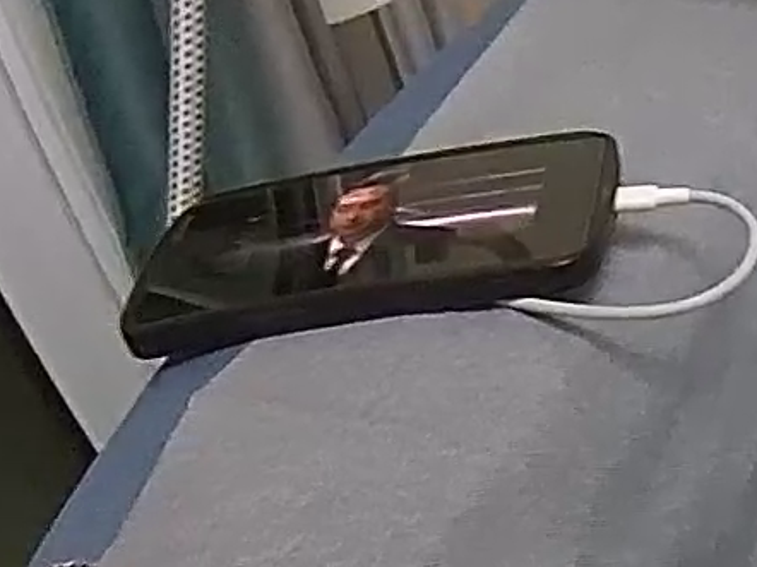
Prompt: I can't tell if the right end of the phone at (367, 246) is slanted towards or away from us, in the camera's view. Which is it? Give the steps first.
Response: Ends: right (622, 208); left (117, 300)
Axis, left to right (right, down, forward): [0.94, -0.12, -0.31]
Result: Towards

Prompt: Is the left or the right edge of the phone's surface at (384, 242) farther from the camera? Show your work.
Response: Normal (right, down, forward): [-0.28, -0.79, -0.55]
Result: Left

